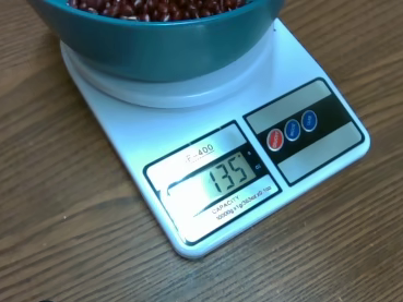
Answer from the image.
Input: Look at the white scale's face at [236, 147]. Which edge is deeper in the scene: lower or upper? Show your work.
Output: Normal (right, down, forward): x=0.05, y=-0.40, z=-0.92
Result: the upper edge
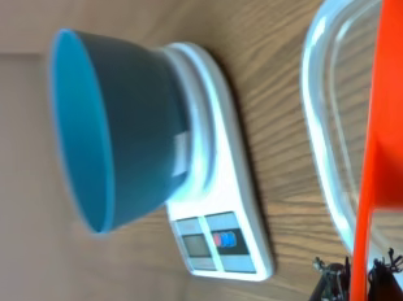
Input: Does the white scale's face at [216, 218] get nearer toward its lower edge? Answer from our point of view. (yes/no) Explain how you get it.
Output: Normal (right, down, forward): x=-0.87, y=0.24, z=-0.42
Result: no
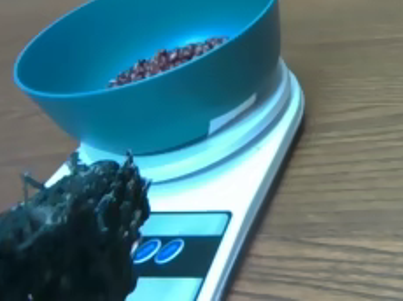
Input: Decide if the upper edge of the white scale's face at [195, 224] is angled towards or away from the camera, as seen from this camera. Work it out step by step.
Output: Normal (right, down, forward): x=-0.37, y=-0.68, z=-0.64
Result: away from the camera
